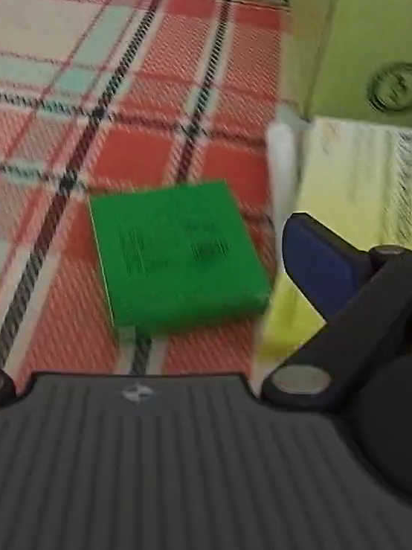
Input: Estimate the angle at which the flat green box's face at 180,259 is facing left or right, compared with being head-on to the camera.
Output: 5° right
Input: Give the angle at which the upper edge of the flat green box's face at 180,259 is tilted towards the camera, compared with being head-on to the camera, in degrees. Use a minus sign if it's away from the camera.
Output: -35
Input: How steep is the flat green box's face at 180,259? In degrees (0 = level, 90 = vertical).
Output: 3°
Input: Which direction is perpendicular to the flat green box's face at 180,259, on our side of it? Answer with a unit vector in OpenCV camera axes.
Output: (0.11, -0.55, -0.83)
